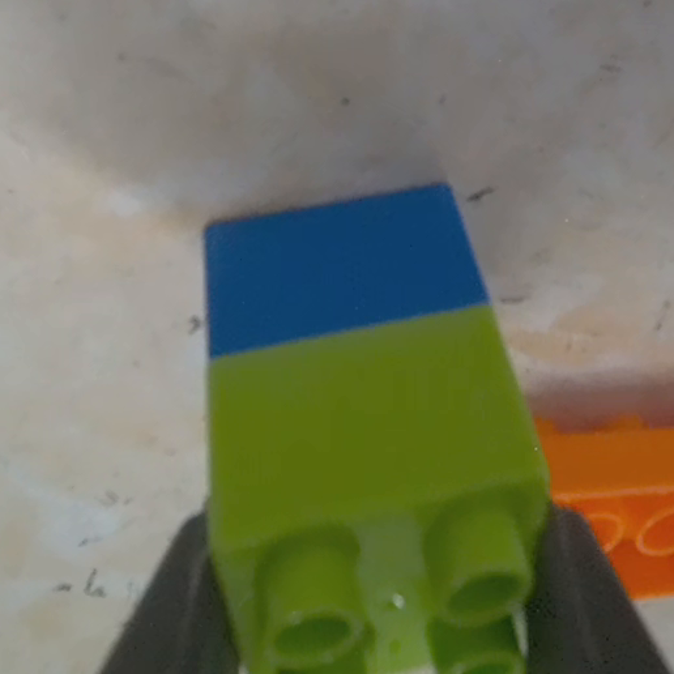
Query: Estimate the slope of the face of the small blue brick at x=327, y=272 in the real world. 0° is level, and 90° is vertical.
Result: 74°
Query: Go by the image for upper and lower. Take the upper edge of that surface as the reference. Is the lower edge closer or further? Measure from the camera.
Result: Closer
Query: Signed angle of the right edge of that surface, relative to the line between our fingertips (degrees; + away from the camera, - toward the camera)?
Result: 0
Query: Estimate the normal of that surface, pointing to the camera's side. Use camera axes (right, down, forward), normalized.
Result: x=-0.05, y=-0.35, z=-0.93
